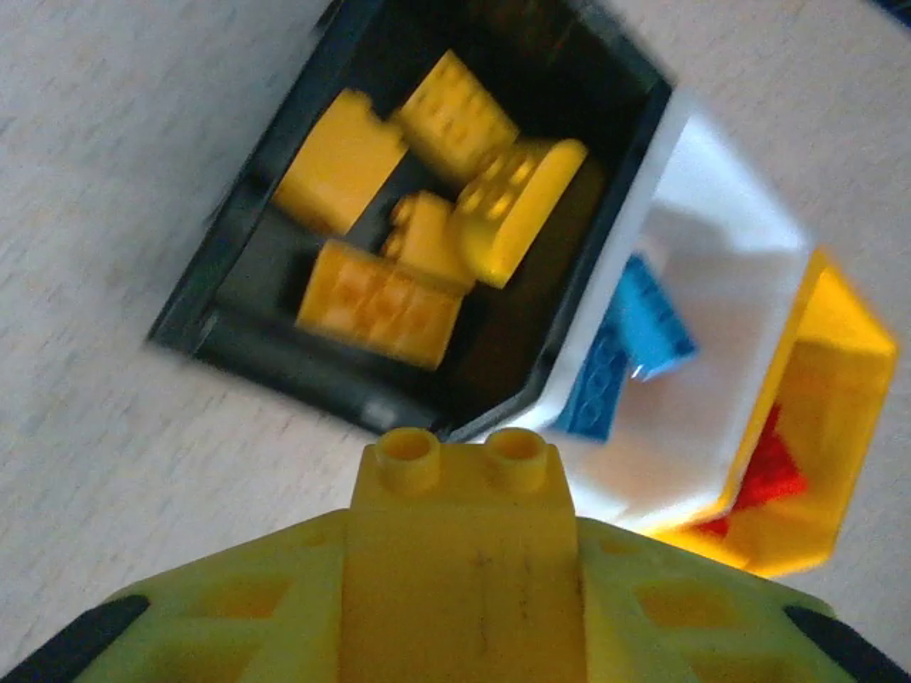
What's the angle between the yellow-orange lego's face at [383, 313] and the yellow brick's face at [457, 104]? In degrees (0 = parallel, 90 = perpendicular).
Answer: 8 degrees
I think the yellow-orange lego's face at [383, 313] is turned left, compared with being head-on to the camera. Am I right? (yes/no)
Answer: No
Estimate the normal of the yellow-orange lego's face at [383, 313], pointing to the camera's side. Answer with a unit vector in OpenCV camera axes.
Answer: [0.51, 0.06, -0.86]
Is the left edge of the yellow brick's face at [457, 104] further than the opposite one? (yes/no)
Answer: No
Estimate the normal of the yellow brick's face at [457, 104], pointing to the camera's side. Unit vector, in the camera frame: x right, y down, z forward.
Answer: [0.40, 0.13, -0.91]
